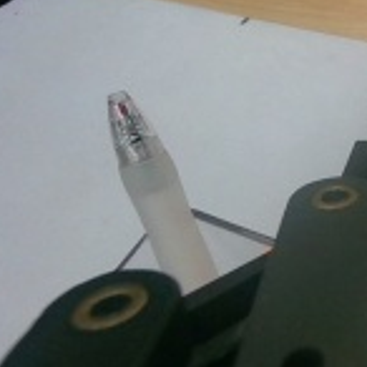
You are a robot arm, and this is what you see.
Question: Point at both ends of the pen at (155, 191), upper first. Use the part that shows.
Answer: (114, 93) and (196, 287)

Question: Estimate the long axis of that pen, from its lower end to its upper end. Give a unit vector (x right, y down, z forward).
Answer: [-0.35, -0.90, -0.26]

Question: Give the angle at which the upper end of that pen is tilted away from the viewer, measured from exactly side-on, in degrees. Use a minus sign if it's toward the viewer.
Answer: -15

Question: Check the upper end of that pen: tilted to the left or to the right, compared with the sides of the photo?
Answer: left

